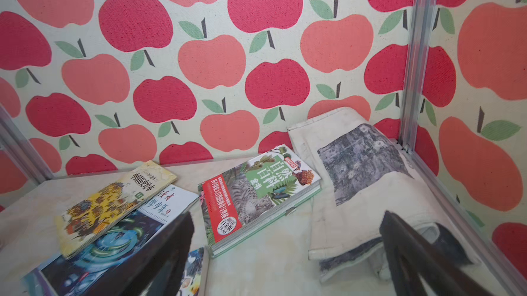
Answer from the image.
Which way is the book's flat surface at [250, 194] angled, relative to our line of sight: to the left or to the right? to the left
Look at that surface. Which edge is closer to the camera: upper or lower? the lower edge
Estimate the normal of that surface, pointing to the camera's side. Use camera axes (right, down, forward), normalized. x=-0.20, y=-0.84, z=-0.51
